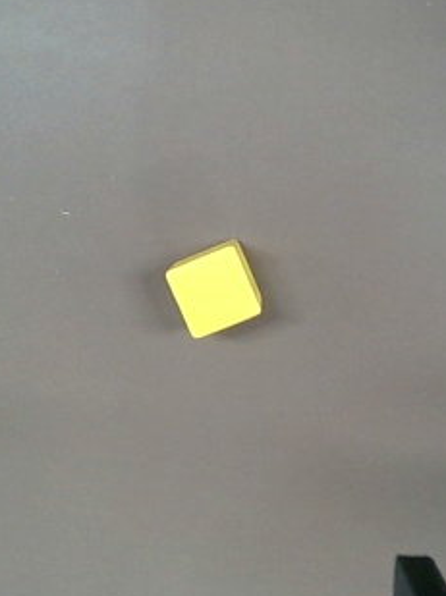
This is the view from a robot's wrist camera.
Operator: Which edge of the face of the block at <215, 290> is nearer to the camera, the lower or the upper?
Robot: Upper.
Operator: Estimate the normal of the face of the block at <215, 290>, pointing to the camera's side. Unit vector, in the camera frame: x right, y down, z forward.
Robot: x=-0.02, y=0.20, z=-0.98
